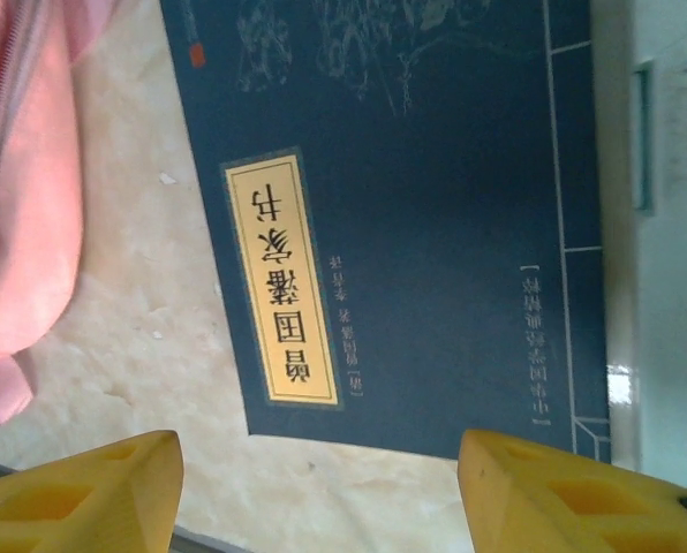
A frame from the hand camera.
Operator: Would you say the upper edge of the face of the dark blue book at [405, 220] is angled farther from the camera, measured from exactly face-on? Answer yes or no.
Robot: no
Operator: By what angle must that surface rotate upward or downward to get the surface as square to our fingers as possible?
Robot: turn it 9° downward
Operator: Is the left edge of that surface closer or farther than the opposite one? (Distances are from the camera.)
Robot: farther
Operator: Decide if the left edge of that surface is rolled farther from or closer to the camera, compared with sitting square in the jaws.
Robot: farther from the camera
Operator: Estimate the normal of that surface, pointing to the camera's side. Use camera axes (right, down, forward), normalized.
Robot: [-0.44, 0.24, -0.86]
